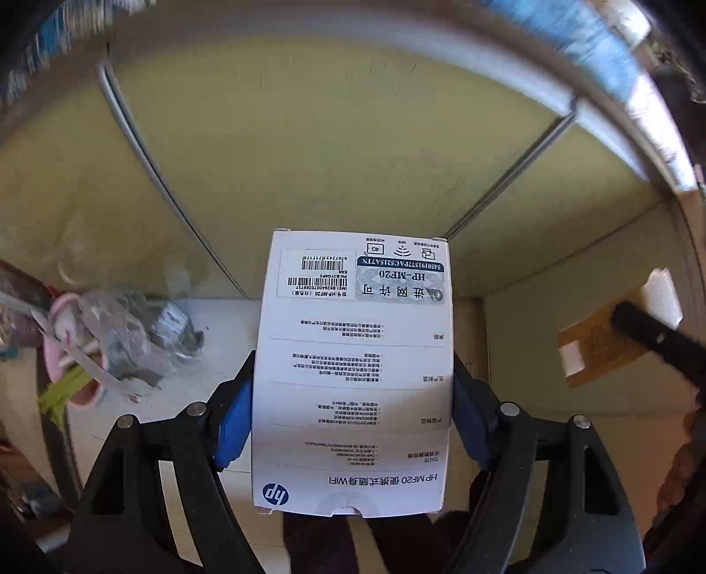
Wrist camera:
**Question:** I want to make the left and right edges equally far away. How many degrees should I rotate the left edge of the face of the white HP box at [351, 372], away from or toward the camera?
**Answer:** turn it 2° away from the camera

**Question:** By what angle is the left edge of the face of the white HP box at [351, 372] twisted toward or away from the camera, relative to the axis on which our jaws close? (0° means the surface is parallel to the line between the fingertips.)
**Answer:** 2° toward

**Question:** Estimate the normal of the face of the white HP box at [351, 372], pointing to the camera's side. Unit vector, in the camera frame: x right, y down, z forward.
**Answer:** x=0.05, y=-0.29, z=-0.96

